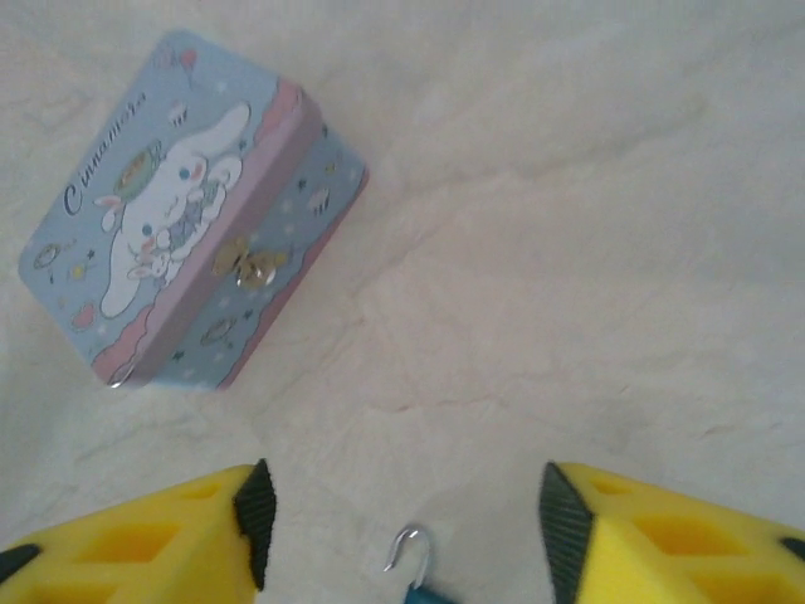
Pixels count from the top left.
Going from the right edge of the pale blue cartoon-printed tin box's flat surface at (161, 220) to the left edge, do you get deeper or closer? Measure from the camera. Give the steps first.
Normal (right, down, forward): x=-0.36, y=-0.23, z=-0.90
Result: Deeper
